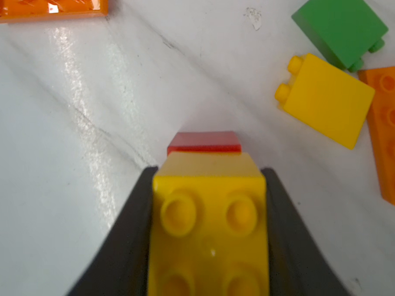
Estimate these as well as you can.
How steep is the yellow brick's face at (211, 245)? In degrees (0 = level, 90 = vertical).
2°.
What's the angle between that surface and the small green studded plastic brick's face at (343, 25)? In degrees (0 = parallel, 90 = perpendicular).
2°.
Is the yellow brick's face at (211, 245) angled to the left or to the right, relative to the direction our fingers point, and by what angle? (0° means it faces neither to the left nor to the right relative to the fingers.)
To the right by 1°.
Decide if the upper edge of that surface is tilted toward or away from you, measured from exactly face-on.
Toward me.
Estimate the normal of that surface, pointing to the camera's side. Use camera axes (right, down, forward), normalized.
(-0.02, 0.14, -0.99)
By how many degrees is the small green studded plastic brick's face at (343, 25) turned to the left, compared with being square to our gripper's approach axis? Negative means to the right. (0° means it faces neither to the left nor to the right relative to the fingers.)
0
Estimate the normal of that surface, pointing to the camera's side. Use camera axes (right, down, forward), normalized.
(-0.04, 0.17, -0.98)
